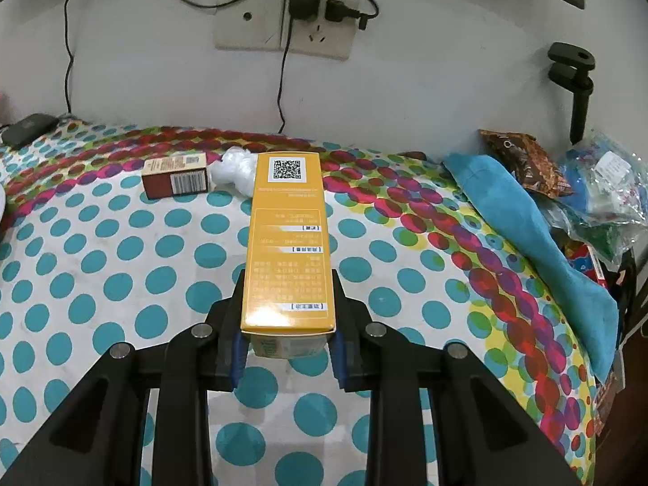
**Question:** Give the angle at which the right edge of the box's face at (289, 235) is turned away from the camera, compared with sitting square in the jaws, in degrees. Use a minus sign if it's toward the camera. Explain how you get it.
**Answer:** Normal (right, down, forward): [0.12, -0.51, -0.85]
Line between the fingertips: [0.99, -0.01, 0.13]
Result: 1

